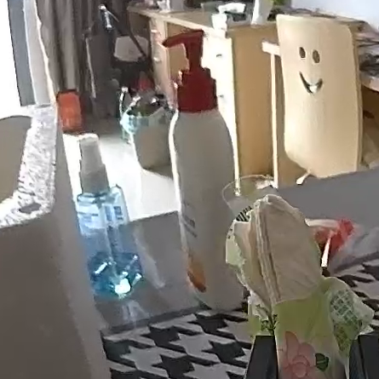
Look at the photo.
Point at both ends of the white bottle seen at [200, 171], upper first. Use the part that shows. [195, 30] and [210, 312]
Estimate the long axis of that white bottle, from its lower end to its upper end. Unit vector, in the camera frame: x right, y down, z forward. x=-0.06, y=-0.97, z=-0.25
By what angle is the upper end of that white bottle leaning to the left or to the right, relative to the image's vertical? 3° to the left
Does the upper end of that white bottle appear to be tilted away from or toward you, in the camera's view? Toward me
